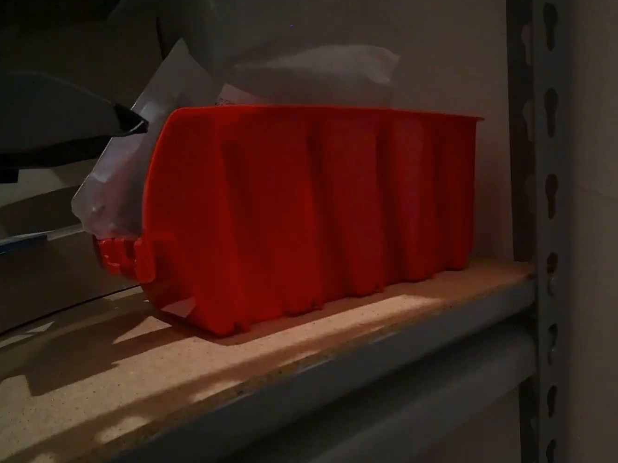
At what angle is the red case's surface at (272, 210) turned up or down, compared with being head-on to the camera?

down by 6°

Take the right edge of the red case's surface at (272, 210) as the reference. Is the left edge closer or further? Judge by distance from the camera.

closer

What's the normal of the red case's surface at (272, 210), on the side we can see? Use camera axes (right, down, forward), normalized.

[0.54, 0.12, -0.83]

